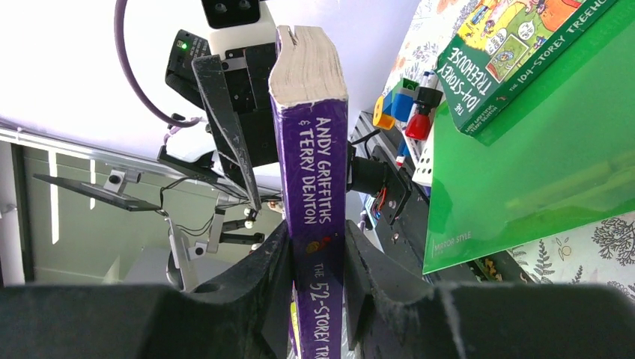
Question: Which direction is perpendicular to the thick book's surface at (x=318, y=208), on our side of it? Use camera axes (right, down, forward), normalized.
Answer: (0.13, 0.53, -0.84)

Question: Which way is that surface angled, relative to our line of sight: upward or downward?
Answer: downward

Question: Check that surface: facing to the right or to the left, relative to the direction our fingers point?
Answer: to the right

